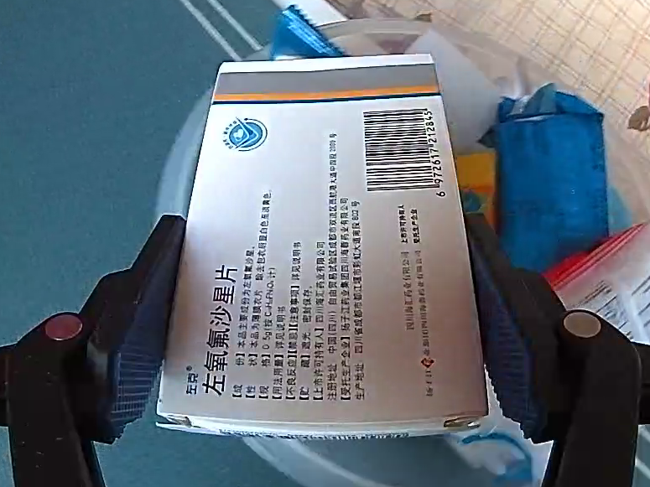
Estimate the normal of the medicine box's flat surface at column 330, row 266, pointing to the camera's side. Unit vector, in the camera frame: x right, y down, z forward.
x=-0.04, y=-0.47, z=-0.88
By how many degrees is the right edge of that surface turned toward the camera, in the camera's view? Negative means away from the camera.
2
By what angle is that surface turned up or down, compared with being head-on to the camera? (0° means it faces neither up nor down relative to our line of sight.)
25 degrees up
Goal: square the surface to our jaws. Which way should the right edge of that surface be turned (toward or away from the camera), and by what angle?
turn it 3 degrees away from the camera
